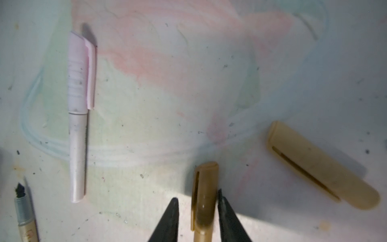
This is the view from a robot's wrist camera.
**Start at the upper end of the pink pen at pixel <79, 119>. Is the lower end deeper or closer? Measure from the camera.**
Deeper

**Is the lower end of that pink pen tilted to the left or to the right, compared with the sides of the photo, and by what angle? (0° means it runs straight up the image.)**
1° left

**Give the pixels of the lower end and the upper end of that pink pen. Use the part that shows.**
<77, 202> and <81, 34>

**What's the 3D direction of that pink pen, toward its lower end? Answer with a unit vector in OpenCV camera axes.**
(-0.19, 0.97, 0.16)

